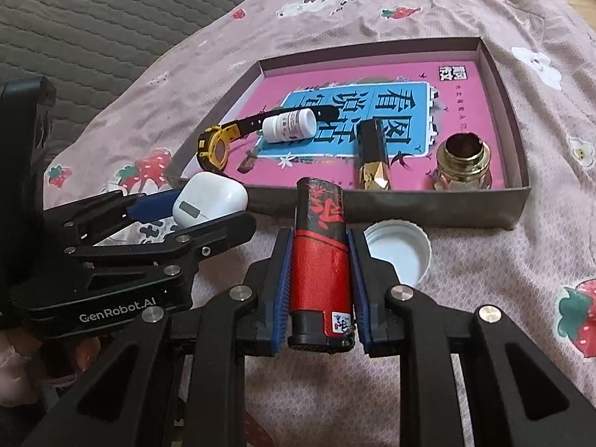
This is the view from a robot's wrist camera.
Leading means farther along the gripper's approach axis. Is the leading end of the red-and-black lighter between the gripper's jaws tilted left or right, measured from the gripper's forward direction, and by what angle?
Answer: 3 deg left
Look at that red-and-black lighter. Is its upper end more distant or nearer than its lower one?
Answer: More distant
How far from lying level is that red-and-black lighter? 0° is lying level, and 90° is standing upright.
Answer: 1 deg
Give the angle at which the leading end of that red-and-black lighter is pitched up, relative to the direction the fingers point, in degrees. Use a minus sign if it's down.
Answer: 29
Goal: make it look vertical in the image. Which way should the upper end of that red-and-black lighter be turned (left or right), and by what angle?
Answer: Turn it 2 deg right
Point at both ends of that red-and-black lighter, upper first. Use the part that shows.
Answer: [316, 177] and [323, 353]
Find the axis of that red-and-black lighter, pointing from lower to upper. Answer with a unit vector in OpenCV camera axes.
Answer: x=0.01, y=-0.83, z=0.56
